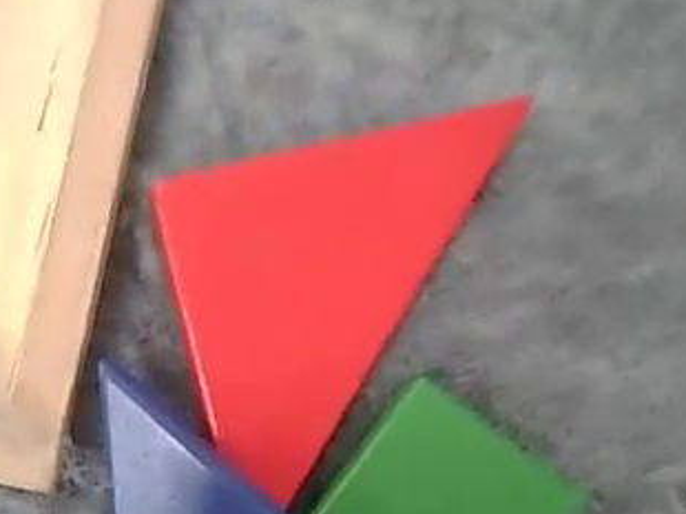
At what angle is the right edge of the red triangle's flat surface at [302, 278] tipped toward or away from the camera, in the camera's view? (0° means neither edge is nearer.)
Away by 11 degrees.
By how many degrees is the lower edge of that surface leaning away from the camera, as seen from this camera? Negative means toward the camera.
-11
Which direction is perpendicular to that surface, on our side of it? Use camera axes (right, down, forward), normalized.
[0.22, -0.21, -0.95]
